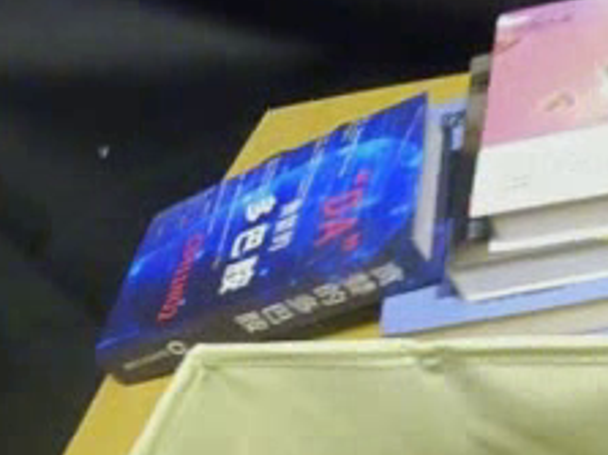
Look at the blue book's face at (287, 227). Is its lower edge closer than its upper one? Yes
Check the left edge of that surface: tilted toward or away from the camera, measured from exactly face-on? Away from the camera
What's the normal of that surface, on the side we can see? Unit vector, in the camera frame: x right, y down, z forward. [-0.58, -0.65, -0.50]
